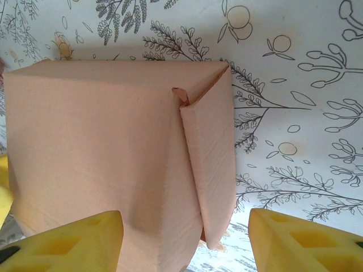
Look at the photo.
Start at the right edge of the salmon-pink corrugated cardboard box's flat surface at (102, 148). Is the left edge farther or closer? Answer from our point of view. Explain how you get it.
Normal (right, down, forward): [-0.55, 0.18, -0.82]
Result: Farther

